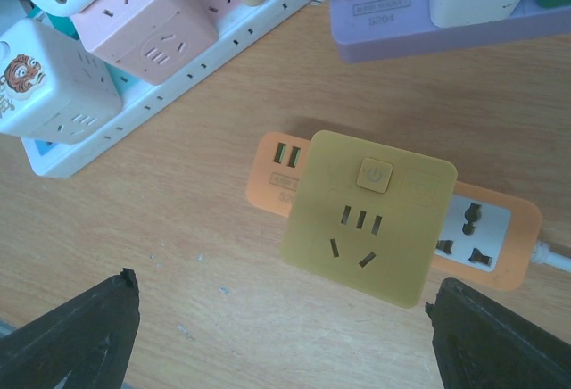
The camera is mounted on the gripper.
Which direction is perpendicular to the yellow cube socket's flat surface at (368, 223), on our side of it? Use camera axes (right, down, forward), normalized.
[-0.29, -0.01, -0.96]
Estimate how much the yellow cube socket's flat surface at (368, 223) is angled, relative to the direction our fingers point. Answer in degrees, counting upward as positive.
30
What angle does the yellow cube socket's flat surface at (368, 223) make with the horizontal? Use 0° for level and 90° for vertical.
1 degree.
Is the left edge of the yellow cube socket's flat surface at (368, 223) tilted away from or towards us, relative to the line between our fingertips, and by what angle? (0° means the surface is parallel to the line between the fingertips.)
17 degrees away.
